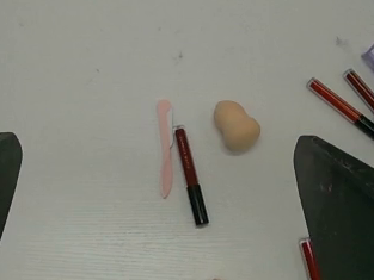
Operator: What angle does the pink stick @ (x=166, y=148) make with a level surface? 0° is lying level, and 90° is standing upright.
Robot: 0°
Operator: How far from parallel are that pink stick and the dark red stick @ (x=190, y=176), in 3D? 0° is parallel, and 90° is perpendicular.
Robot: 10°
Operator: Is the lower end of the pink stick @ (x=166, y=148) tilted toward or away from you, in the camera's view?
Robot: toward me
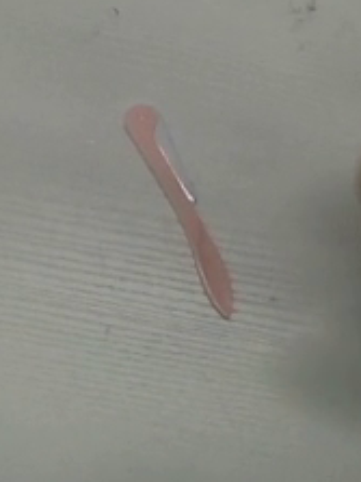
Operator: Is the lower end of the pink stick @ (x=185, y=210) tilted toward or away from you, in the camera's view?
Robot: toward me
